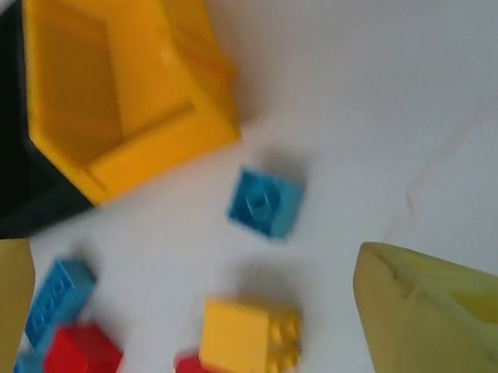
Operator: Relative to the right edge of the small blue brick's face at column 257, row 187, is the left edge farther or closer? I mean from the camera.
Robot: Farther
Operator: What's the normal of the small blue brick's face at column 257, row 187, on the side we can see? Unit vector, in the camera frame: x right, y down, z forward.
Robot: x=-0.53, y=-0.04, z=-0.85
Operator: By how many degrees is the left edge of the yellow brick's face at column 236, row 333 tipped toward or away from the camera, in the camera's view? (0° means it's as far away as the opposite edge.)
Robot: Away by 32°
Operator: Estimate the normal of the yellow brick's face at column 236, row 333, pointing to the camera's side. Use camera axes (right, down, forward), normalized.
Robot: x=-0.50, y=-0.14, z=-0.86
